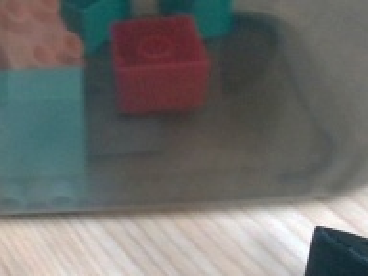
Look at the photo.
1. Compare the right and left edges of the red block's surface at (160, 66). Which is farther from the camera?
Right
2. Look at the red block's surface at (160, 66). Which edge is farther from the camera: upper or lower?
Lower
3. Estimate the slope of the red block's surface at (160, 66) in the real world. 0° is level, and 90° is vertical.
84°
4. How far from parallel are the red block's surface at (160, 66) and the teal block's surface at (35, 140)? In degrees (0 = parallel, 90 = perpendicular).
2°
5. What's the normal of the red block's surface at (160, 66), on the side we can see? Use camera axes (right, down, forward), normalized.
[0.13, 0.75, -0.65]
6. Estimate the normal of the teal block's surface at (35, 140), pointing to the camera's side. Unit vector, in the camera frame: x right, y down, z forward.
[0.14, 0.72, -0.68]
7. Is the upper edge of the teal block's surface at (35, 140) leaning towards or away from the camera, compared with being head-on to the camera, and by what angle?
47° towards
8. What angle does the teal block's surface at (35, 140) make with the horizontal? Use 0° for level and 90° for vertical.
85°
